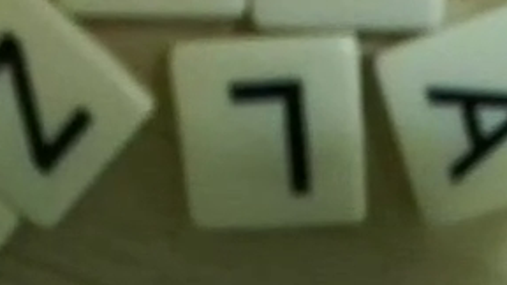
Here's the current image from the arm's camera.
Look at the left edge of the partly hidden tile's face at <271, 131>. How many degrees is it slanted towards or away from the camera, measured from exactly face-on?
4 deg away from the camera

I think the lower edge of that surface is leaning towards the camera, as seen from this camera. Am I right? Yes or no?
No

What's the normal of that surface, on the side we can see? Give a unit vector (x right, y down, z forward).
[-0.09, 0.24, -0.97]

